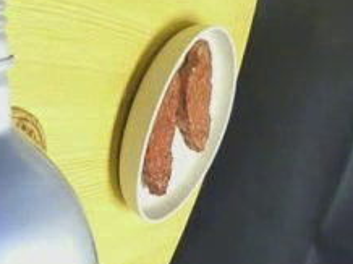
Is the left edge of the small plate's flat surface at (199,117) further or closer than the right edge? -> Closer
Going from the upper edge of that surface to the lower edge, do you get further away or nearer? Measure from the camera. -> Further away
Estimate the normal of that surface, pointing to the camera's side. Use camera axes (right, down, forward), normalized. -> [0.88, 0.30, -0.36]
